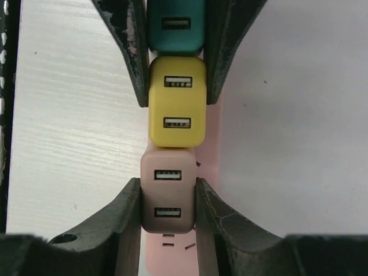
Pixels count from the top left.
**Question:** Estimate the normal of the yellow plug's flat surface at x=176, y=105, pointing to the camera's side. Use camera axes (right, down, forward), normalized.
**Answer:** (0.06, 0.11, -0.99)

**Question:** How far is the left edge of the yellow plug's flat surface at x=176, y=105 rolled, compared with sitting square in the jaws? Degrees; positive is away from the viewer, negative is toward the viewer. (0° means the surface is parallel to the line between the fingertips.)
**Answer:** -1

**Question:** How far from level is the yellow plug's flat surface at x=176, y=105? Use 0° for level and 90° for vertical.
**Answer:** 3 degrees.

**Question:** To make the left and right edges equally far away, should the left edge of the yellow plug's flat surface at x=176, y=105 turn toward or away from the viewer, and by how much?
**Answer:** Turn it 2 degrees away from the viewer.

